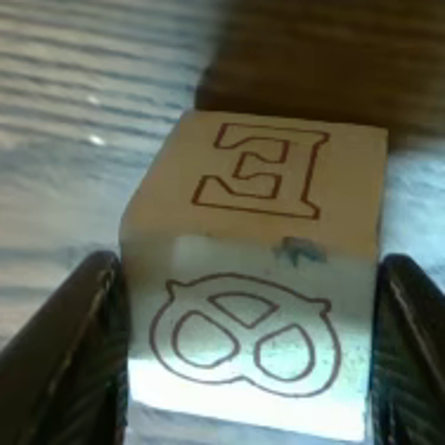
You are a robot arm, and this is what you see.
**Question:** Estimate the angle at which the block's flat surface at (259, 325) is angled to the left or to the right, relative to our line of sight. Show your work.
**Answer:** Normal (right, down, forward): (-0.18, 0.43, -0.88)
Result: 10 degrees left.

